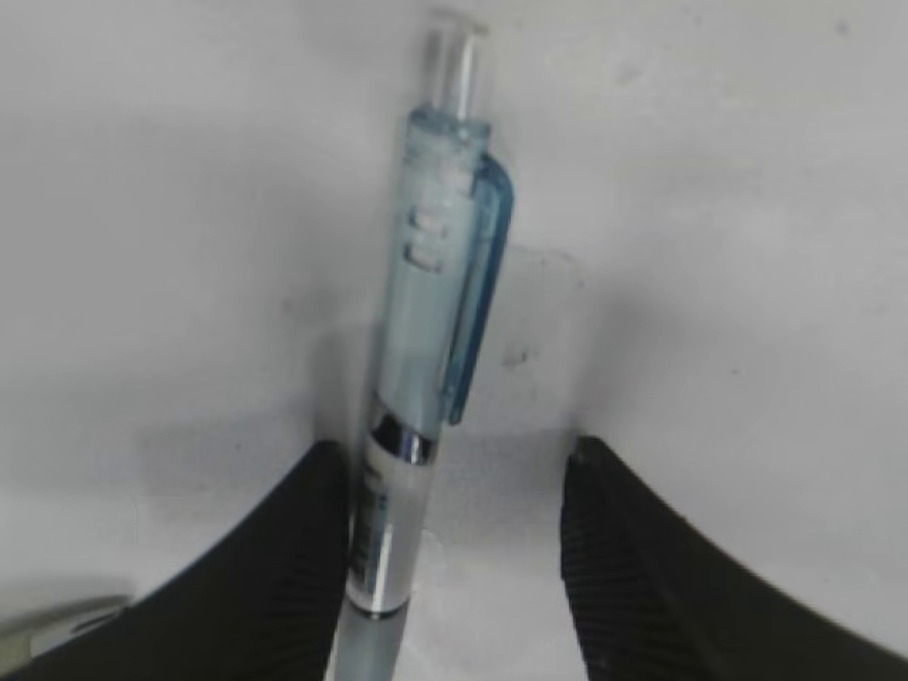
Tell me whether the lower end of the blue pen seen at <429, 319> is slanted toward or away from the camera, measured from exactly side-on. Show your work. Ends: lower <374, 625>; upper <482, 19>
Axis, upper to lower (right, down, forward): (-0.18, 0.90, 0.39)
Result: away from the camera
